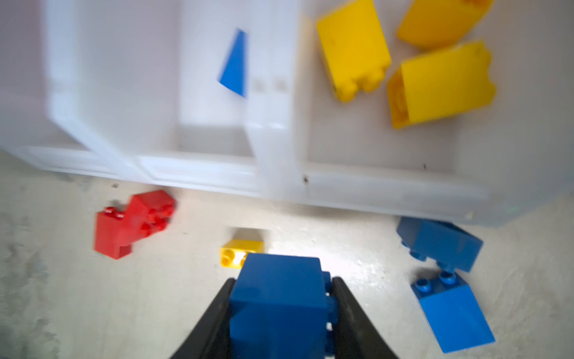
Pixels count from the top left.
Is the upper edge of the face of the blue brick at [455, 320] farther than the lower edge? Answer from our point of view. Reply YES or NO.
NO
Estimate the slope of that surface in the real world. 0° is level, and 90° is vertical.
2 degrees
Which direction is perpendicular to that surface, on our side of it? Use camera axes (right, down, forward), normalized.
[-0.24, 0.09, -0.97]
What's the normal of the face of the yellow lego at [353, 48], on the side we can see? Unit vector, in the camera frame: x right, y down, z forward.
[-0.22, 0.12, -0.97]
